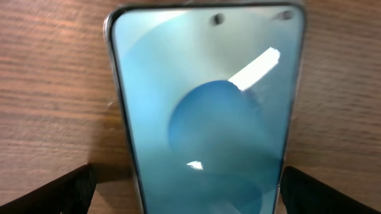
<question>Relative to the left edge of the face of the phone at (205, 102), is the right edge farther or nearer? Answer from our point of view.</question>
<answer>farther</answer>
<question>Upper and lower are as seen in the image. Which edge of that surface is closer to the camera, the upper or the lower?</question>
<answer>the upper edge</answer>
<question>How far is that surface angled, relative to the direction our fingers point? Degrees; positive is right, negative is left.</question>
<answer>5</answer>
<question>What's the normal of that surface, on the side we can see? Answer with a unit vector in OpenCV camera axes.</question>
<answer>(0.08, 0.33, -0.94)</answer>
